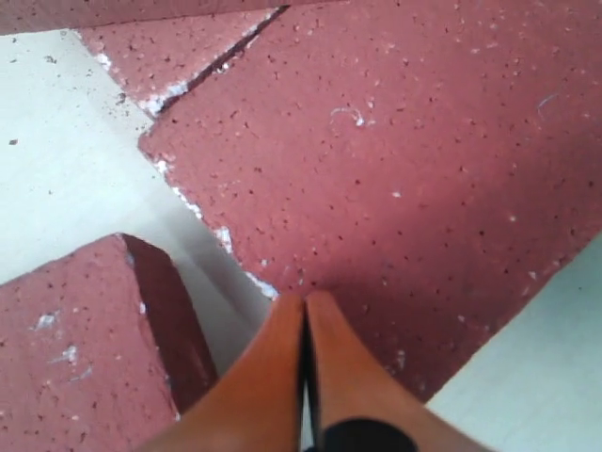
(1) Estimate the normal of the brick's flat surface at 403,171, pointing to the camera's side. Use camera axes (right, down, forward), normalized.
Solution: x=-0.11, y=-0.22, z=-0.97
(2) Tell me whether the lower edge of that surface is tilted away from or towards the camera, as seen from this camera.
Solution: Towards.
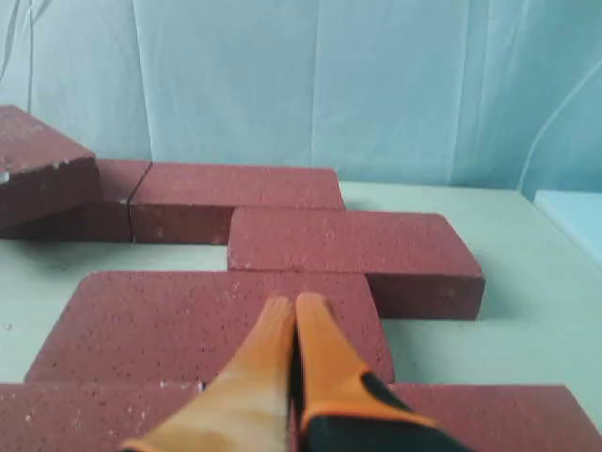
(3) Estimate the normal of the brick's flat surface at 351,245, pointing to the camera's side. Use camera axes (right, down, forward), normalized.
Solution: x=0.07, y=-0.87, z=-0.50
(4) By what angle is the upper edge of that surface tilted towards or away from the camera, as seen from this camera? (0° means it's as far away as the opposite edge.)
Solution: 58 degrees away.
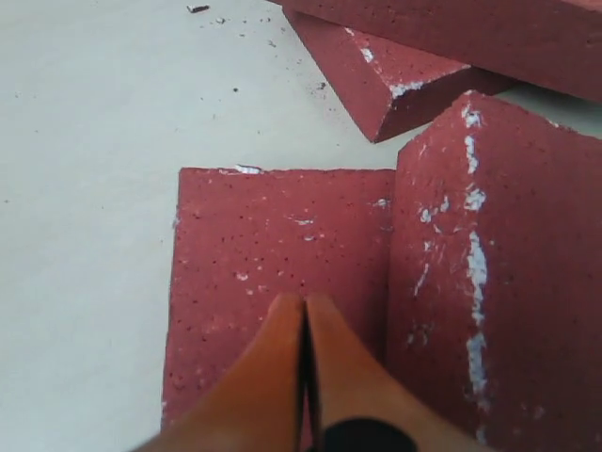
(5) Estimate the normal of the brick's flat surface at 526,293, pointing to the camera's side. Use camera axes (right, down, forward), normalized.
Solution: x=0.30, y=-0.33, z=-0.90
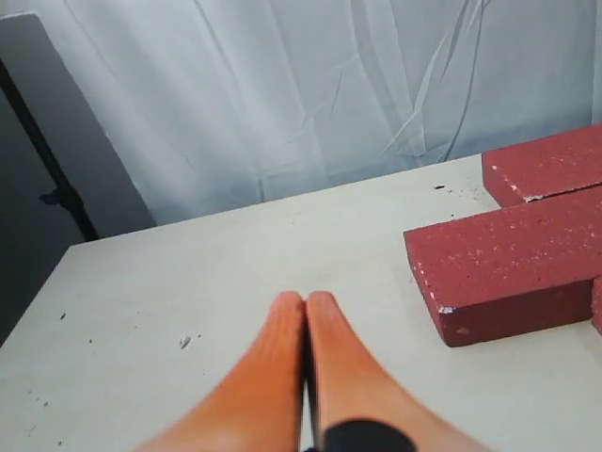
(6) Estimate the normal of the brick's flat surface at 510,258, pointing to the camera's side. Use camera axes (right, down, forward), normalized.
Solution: x=-0.24, y=-0.80, z=-0.55
